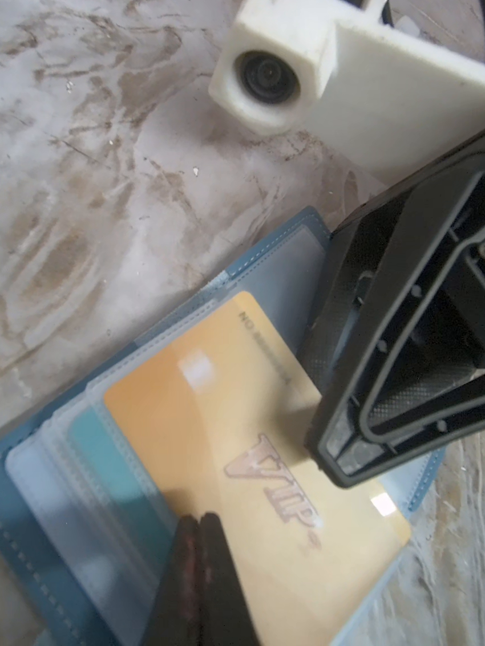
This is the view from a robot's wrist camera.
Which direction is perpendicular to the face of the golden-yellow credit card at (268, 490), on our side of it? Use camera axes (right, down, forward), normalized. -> [0.40, -0.31, -0.86]
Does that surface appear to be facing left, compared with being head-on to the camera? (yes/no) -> no
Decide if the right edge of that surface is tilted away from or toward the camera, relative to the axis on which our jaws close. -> away
